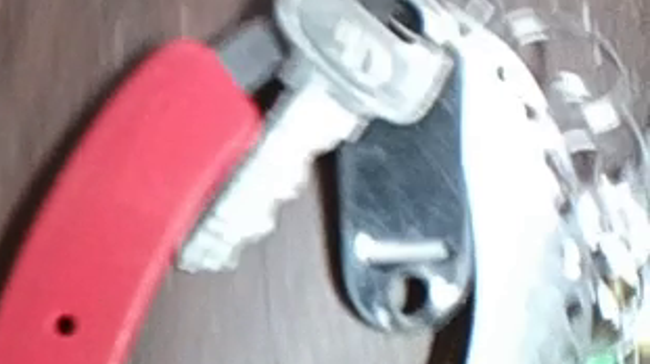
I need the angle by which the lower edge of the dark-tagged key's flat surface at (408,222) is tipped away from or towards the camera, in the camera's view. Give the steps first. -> Normal (right, down, forward): (0.41, 0.00, -0.91)
Result: 4° away.
